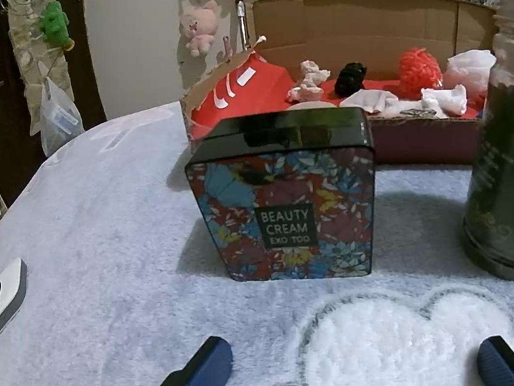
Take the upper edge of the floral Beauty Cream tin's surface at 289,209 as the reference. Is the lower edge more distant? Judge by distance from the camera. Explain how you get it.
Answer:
Normal (right, down, forward): (-0.19, 0.55, -0.82)
Result: yes
